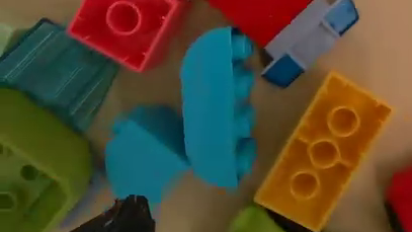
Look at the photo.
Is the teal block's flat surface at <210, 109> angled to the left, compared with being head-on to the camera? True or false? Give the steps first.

Normal (right, down, forward): (-0.25, 0.26, -0.93)
Result: true

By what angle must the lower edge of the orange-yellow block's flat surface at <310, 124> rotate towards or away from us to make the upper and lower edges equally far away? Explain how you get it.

Normal (right, down, forward): (-0.25, 0.27, -0.93)
Result: turn it towards us by 17°

